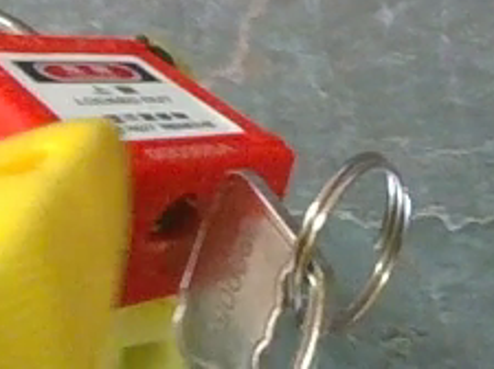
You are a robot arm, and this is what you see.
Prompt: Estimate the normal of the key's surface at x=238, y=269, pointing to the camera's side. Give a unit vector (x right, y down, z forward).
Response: [-0.77, -0.01, -0.64]

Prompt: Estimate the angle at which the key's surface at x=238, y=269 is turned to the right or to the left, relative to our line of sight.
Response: Left by 50 deg

